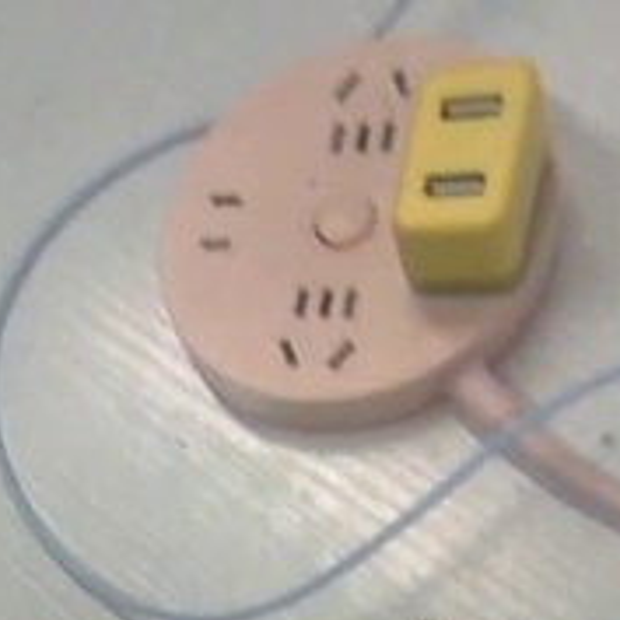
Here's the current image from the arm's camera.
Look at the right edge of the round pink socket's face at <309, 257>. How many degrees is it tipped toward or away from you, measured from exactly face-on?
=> 9 degrees toward
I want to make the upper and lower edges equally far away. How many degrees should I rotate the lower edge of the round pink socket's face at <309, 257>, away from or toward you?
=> turn it 21 degrees away from me
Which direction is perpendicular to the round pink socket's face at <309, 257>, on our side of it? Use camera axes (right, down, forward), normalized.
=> (-0.14, -0.33, -0.93)
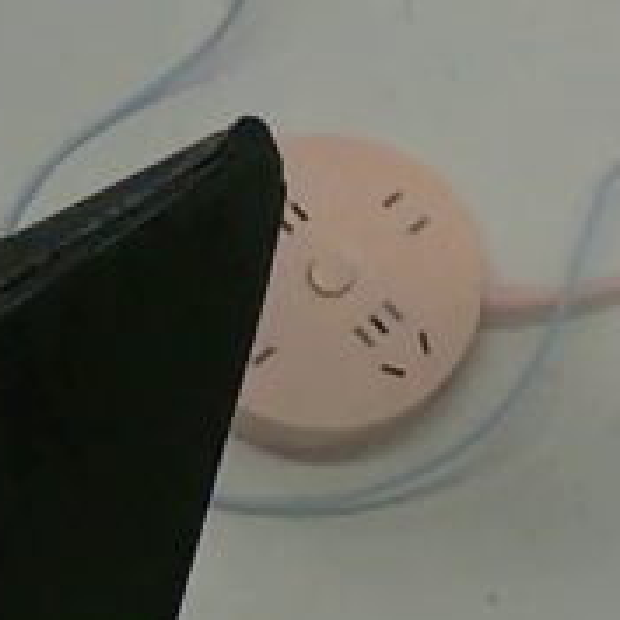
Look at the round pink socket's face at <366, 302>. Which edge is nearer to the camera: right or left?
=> left
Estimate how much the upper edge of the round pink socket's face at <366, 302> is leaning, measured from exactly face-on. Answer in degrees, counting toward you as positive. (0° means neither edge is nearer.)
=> -18
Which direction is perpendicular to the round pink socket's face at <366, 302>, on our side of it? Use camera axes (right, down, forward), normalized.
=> (0.15, -0.29, -0.94)
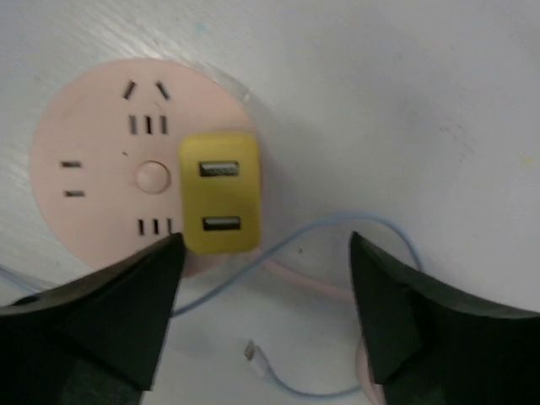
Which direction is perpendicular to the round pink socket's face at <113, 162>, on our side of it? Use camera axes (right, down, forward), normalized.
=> (0.14, 0.19, -0.97)
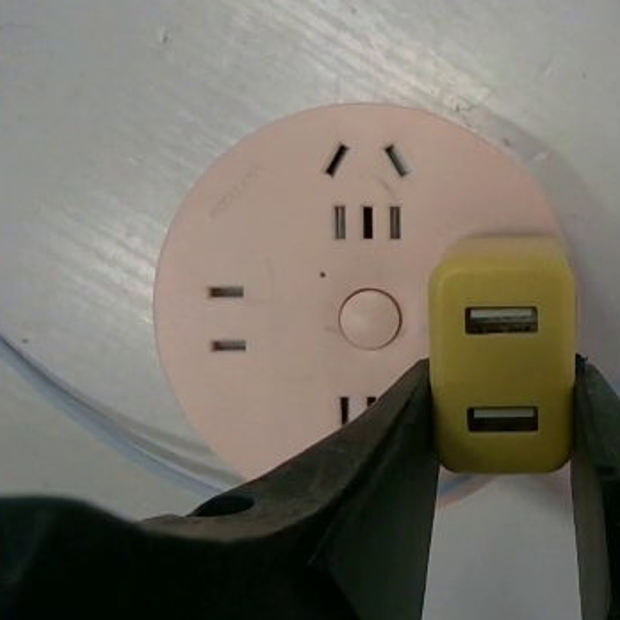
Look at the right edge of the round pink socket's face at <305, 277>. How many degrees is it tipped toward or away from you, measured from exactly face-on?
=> 15 degrees toward
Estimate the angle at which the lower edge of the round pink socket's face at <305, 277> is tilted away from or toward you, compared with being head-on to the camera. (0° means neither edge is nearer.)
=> 8 degrees away
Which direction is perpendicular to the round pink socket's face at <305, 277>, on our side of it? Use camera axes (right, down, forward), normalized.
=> (-0.25, 0.17, -0.95)
